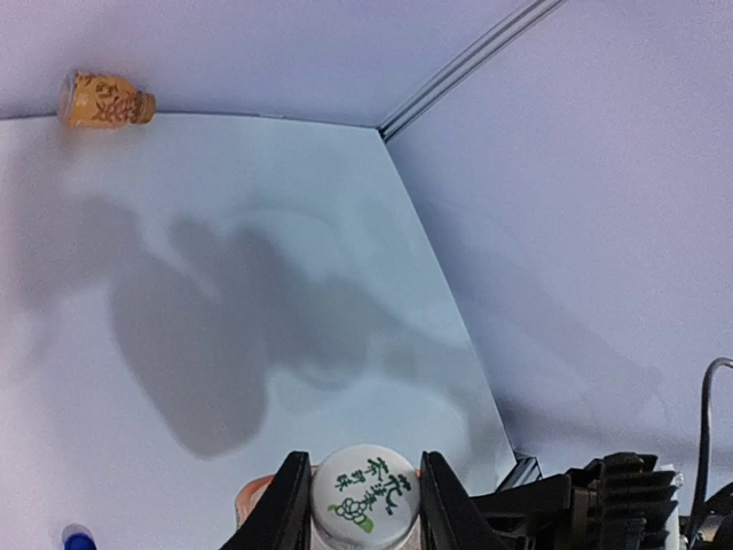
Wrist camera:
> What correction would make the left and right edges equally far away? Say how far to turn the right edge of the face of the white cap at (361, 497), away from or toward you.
Turn it toward me by 3 degrees
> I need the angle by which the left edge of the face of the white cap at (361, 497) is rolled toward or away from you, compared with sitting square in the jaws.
Toward by 3 degrees
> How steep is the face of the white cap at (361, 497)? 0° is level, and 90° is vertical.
37 degrees
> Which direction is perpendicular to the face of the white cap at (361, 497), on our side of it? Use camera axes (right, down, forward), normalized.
[0.06, -0.64, -0.77]
